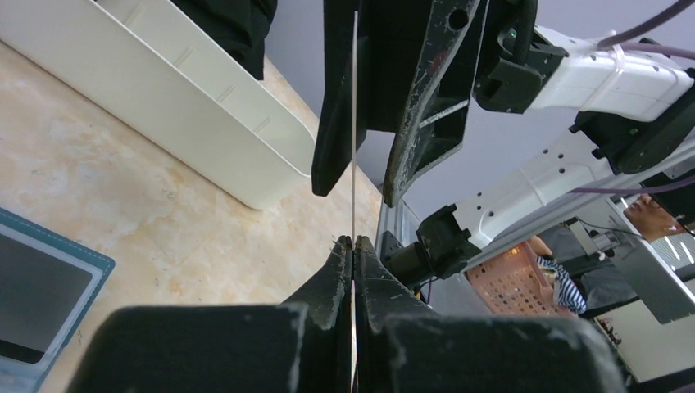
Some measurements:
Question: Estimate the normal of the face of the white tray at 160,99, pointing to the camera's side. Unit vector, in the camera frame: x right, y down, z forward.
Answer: (0.03, 0.68, -0.73)

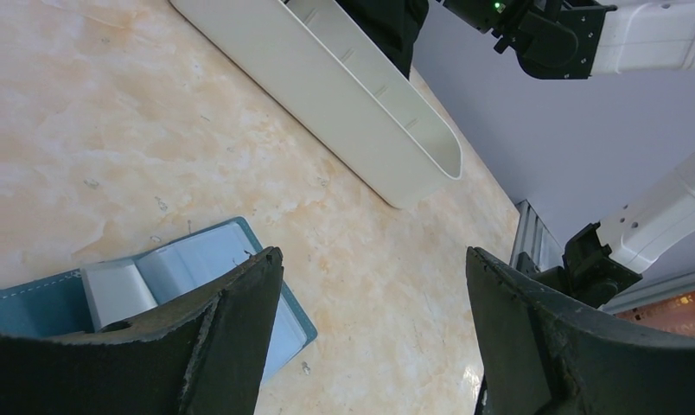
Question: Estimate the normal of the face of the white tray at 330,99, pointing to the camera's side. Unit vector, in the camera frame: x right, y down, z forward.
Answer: (-0.28, 0.66, -0.70)

